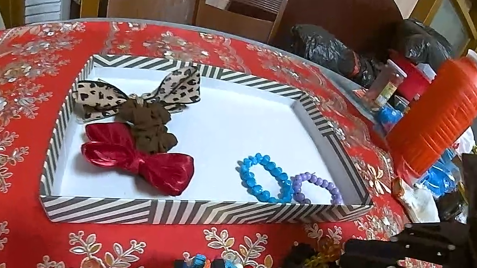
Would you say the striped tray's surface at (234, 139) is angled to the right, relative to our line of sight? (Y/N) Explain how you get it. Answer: Normal (right, down, forward): [0.37, -0.73, -0.57]
Result: Y
